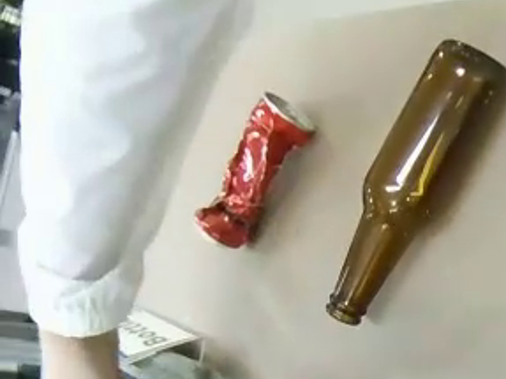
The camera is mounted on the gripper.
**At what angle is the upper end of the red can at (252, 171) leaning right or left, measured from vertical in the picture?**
25° right

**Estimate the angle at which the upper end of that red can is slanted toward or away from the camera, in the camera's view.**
16° toward

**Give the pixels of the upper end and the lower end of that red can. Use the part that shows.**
(288, 101) and (220, 243)

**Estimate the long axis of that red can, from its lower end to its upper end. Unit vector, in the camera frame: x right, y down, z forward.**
x=0.41, y=-0.87, z=-0.29

